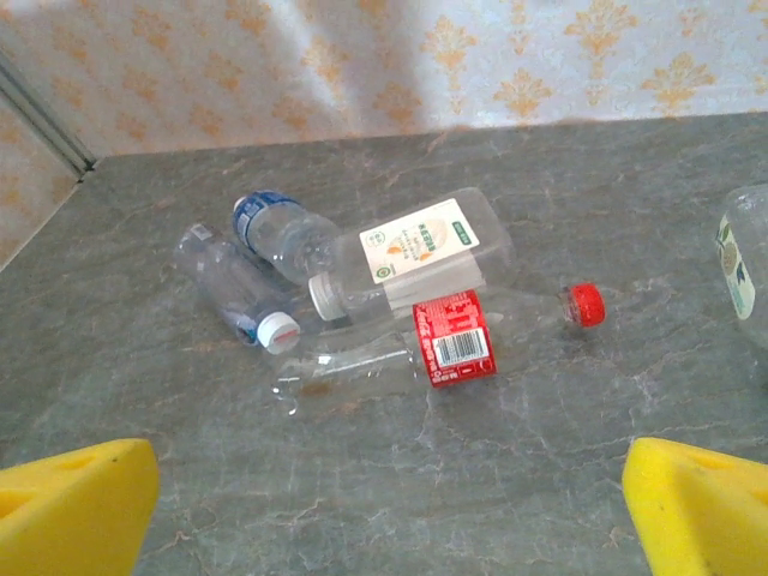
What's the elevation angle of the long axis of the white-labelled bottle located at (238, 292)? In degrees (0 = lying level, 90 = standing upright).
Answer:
6°
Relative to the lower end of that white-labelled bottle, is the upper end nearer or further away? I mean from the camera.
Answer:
further away
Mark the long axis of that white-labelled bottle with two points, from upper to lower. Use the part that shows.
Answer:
(183, 232) and (290, 349)
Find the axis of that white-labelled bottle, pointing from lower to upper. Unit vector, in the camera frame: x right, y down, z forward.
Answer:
x=-0.66, y=-0.53, z=0.52
